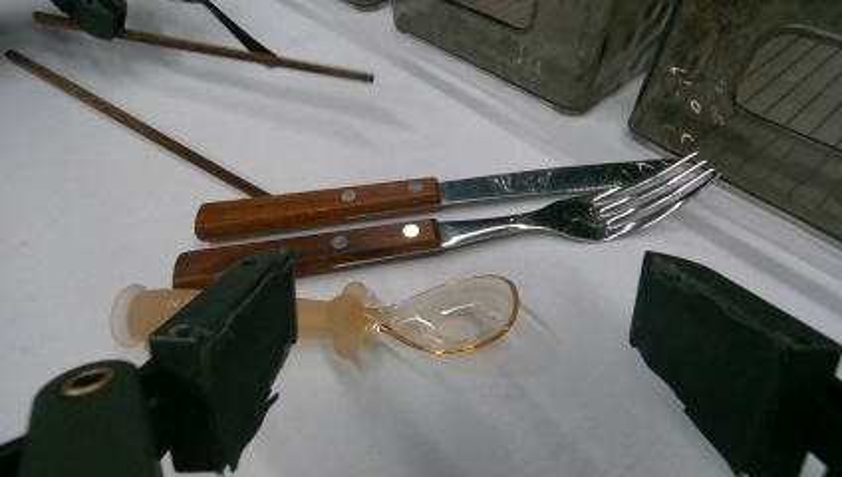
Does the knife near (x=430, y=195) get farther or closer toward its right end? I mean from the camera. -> Farther.
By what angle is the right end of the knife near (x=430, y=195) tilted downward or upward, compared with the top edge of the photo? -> 6 degrees upward.
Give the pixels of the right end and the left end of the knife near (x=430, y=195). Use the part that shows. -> (x=674, y=168) and (x=194, y=222)
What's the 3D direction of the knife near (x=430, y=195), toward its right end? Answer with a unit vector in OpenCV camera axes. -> x=0.99, y=-0.12, z=0.09
